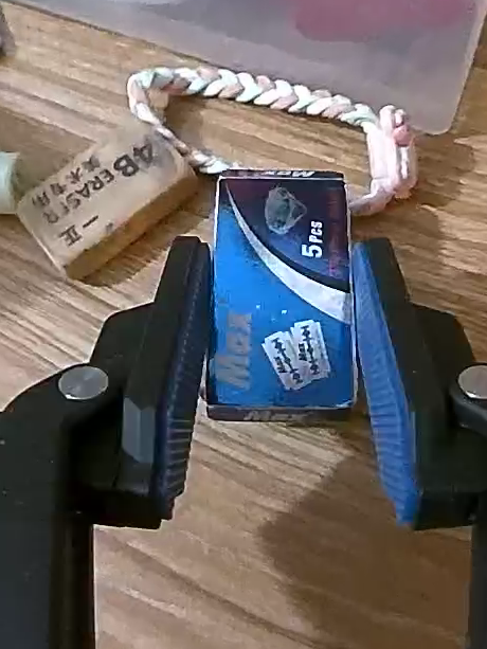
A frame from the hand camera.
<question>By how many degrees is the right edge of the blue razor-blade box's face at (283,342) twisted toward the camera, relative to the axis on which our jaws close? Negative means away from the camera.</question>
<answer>4</answer>
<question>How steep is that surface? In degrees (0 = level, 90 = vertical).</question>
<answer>11°</answer>
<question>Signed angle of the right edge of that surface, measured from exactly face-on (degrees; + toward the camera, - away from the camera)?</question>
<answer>3</answer>
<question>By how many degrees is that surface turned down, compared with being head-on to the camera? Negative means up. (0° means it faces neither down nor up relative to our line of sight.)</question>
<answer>-9</answer>
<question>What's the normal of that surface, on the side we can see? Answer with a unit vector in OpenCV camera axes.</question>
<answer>[-0.10, -0.18, -0.98]</answer>
